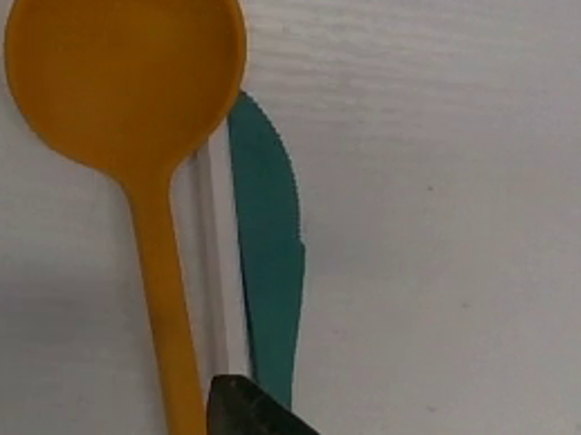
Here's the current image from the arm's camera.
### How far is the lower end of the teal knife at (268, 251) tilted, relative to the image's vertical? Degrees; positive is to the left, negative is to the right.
-4

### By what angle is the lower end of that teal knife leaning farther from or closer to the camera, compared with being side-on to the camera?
Farther by 22°

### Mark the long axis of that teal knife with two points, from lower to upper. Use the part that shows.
(279, 409) and (256, 91)

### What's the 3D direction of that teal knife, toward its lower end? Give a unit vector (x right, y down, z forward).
x=0.07, y=0.94, z=0.33

